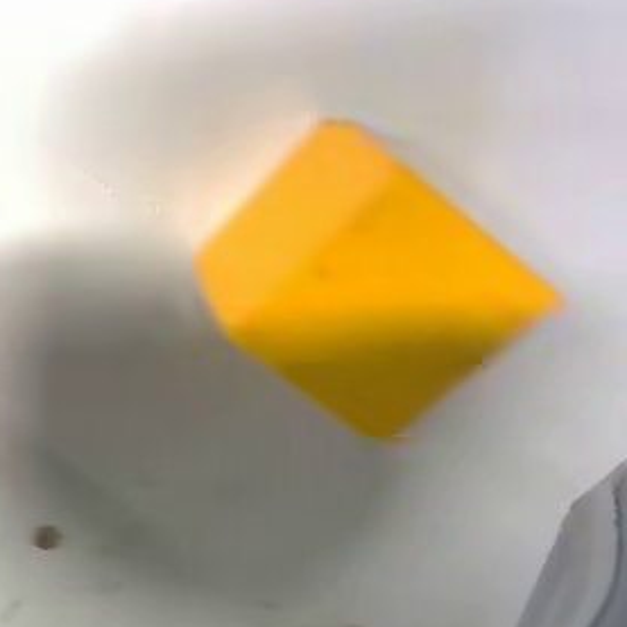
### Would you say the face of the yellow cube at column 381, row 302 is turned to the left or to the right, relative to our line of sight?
to the right

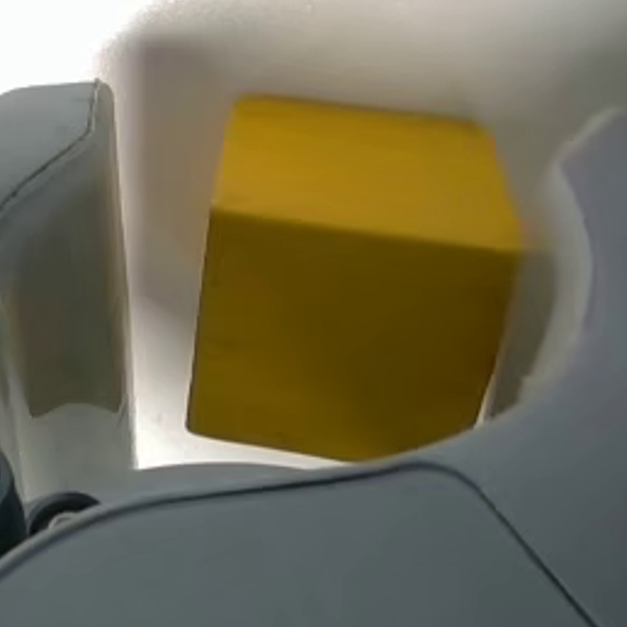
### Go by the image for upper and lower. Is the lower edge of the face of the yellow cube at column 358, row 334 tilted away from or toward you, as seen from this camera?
away from me

